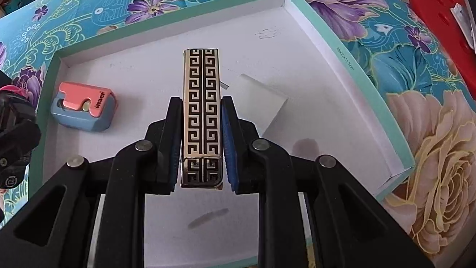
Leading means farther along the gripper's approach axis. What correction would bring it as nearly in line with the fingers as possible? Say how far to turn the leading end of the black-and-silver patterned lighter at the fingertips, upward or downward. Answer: turn it 36° down
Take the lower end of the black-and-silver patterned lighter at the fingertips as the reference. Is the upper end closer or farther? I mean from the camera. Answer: farther
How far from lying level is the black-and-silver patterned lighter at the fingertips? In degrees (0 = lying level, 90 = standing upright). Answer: 3°
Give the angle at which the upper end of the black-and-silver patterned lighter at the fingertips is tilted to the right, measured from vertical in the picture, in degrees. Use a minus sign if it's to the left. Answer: 0
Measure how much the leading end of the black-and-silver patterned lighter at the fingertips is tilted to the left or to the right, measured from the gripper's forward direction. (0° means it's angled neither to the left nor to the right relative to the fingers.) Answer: 1° right
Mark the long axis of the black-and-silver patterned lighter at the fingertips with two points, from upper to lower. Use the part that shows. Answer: 201,48 and 201,188
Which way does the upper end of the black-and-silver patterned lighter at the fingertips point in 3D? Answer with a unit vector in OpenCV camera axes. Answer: [-0.07, -0.96, 0.28]
